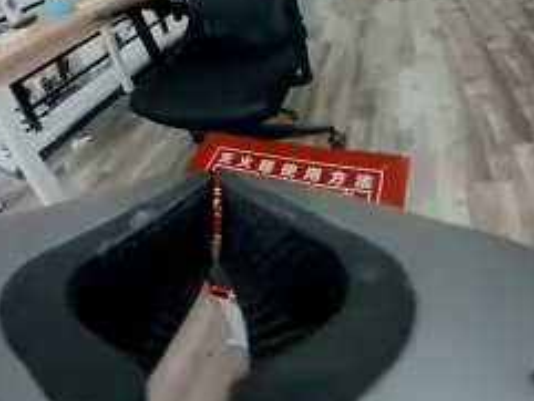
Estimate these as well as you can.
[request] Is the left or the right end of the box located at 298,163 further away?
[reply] Left
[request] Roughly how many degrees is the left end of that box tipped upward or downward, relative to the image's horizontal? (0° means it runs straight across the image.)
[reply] Up by 10°
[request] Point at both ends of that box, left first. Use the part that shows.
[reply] 194,142 and 408,180
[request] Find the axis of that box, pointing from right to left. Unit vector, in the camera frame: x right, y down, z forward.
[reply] (-0.89, -0.23, 0.40)
